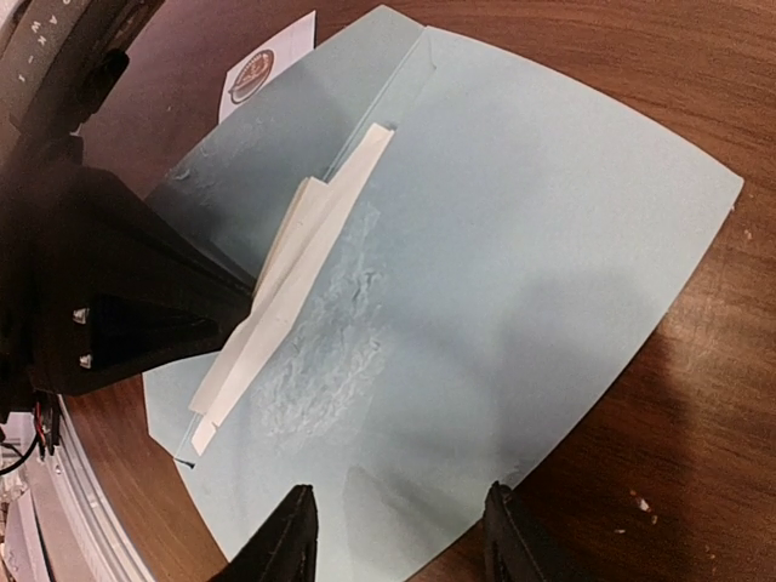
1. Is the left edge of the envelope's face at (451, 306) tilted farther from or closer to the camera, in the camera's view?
farther from the camera
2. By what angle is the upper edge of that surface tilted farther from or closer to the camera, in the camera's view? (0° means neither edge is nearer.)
6° farther from the camera
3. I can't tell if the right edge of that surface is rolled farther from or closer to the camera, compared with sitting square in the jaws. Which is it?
closer to the camera
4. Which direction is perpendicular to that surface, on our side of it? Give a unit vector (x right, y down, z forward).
(-0.52, -0.13, -0.84)
